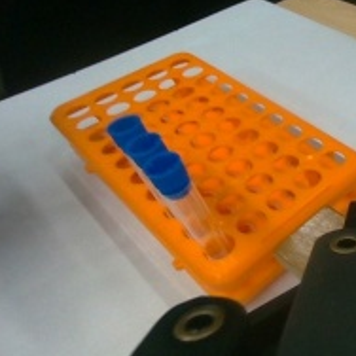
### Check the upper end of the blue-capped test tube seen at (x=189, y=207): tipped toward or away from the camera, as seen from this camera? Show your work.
Ends: upper (x=153, y=156); lower (x=223, y=257)
Axis, lower to upper (right, down, forward): (-0.39, -0.66, -0.65)
Result: toward the camera

